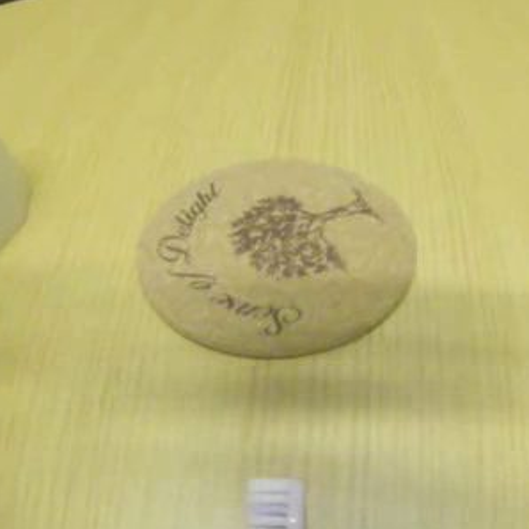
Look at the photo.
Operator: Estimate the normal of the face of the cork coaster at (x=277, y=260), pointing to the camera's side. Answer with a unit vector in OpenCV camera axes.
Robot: (-0.03, -0.62, -0.78)
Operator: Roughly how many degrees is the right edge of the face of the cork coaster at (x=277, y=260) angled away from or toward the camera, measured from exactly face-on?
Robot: 1 degree toward the camera
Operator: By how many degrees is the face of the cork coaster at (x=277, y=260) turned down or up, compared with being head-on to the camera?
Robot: 39 degrees up
